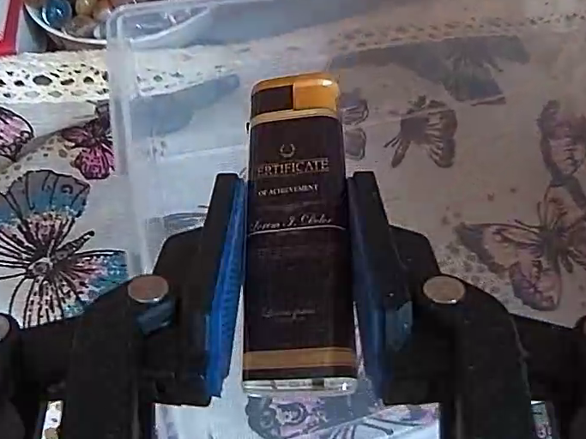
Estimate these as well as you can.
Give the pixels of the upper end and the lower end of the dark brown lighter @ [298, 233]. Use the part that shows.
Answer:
[295, 74] and [300, 391]
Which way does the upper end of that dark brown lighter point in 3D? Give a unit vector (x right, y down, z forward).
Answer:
[-0.01, -0.87, 0.49]
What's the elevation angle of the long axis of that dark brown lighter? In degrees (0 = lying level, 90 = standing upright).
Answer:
1°.
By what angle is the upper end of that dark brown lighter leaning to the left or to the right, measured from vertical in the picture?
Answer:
1° to the left.
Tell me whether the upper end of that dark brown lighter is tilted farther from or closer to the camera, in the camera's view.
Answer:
Farther from the camera.
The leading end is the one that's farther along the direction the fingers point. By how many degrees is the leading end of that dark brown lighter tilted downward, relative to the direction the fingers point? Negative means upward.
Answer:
-28
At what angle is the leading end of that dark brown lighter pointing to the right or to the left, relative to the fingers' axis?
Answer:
1° to the left.
